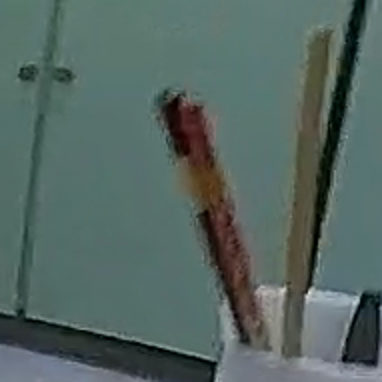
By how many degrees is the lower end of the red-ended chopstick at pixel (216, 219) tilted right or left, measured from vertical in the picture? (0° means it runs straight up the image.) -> right by 18°
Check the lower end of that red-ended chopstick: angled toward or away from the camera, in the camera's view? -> away
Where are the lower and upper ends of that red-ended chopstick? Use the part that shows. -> (258, 350) and (175, 89)
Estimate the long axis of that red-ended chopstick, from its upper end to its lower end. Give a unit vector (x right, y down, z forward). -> x=0.26, y=0.79, z=0.56
